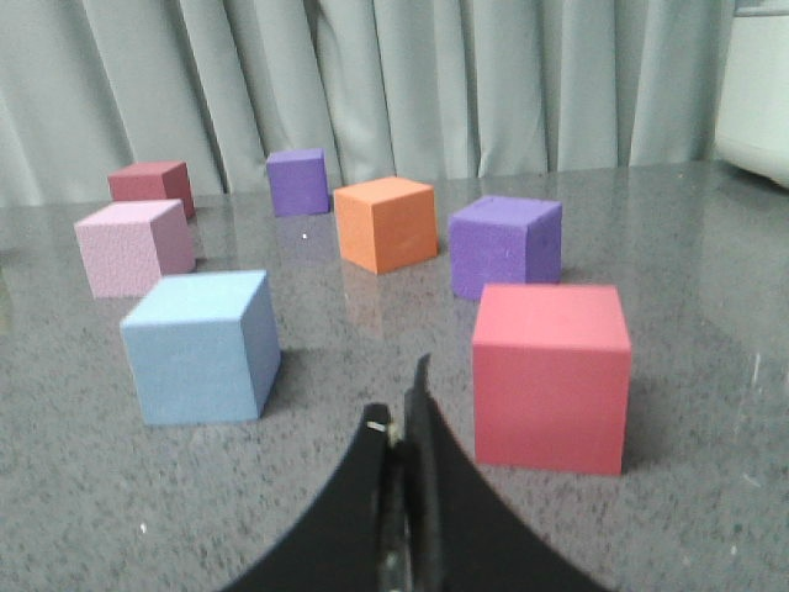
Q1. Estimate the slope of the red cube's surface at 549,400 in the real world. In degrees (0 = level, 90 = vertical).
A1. 90 deg

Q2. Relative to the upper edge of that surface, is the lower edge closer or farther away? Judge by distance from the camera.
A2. farther away

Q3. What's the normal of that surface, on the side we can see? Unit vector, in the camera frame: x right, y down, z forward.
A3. (-0.24, 0.40, -0.88)

